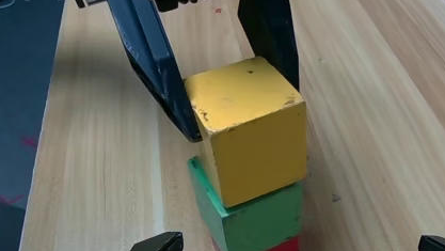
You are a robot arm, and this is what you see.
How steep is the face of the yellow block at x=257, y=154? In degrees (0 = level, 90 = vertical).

80°

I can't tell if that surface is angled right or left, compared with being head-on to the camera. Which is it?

Right

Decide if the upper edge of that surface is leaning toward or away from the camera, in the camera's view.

Toward

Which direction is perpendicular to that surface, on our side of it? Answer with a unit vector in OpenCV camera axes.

(0.32, 0.42, -0.85)

